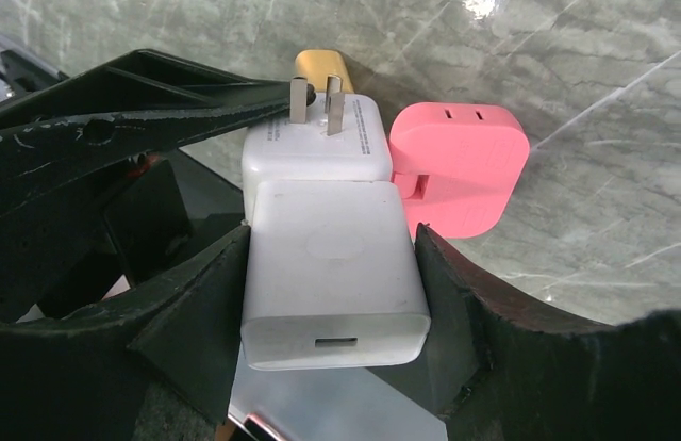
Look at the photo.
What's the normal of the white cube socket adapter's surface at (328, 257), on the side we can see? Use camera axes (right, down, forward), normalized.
x=0.06, y=-0.61, z=-0.79
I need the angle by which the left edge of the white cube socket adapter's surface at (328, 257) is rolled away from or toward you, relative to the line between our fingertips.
5 degrees toward
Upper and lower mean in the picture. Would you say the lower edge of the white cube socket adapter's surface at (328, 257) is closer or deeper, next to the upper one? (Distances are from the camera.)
closer
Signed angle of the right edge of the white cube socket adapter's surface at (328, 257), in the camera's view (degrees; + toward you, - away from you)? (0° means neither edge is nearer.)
-3
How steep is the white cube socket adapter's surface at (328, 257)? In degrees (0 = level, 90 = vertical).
83 degrees
